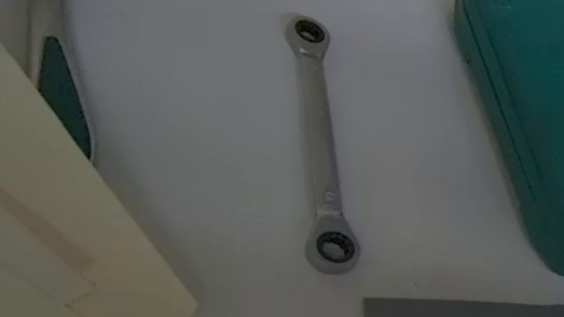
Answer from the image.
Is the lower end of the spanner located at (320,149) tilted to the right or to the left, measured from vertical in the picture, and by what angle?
To the right by 7 degrees.
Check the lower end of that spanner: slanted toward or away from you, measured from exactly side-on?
Toward me.
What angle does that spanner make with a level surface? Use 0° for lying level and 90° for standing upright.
1 degree.
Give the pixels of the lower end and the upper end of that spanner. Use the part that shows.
(335,273) and (305,16)
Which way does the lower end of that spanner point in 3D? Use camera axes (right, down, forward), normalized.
x=0.03, y=0.84, z=-0.54
